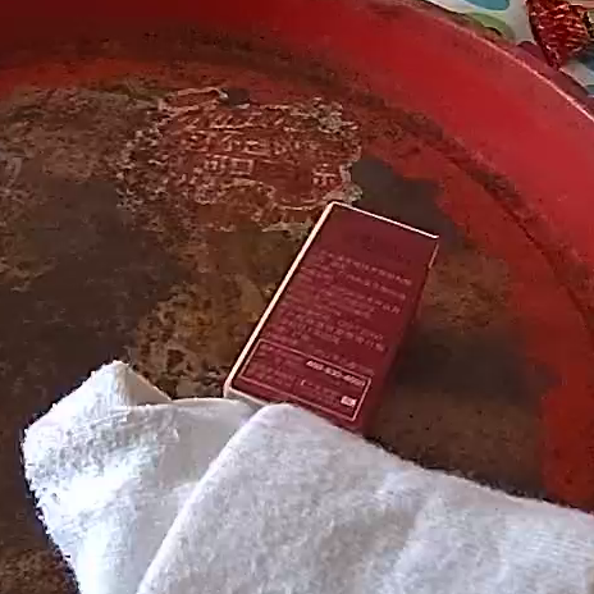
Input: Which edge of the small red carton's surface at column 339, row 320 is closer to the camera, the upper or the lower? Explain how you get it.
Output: Normal (right, down, forward): (0.10, -0.68, -0.73)
Result: the lower edge
